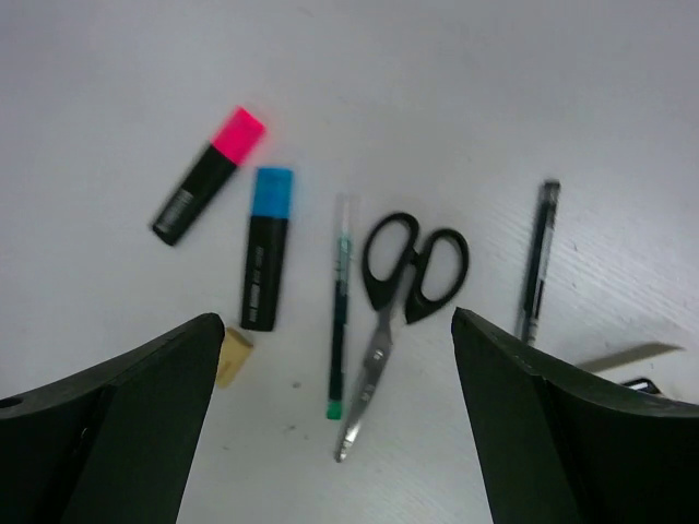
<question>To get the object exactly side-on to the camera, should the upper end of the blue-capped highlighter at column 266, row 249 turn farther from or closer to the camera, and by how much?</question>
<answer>Turn it 2 degrees closer to the camera.</answer>
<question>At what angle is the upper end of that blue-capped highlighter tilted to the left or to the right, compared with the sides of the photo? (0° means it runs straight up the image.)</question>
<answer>6 degrees right.</answer>
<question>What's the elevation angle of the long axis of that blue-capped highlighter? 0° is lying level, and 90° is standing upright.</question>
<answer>2 degrees.</answer>
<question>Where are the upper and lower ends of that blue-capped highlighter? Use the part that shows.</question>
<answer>column 275, row 166 and column 257, row 331</answer>
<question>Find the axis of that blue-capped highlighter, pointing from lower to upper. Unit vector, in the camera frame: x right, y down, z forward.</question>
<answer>[0.11, -0.99, 0.03]</answer>
